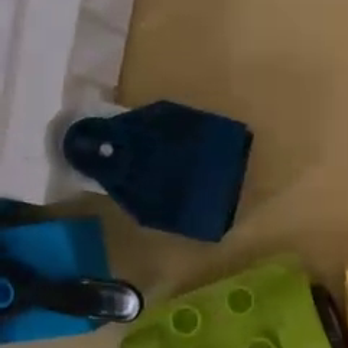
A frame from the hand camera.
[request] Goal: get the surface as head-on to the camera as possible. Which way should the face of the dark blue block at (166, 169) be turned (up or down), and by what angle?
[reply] Turn it down by 2 degrees
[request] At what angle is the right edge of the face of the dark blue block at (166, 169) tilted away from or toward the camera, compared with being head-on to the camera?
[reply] Toward by 6 degrees
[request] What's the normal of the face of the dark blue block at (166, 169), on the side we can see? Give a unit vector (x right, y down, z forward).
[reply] [-0.10, -0.02, -0.99]
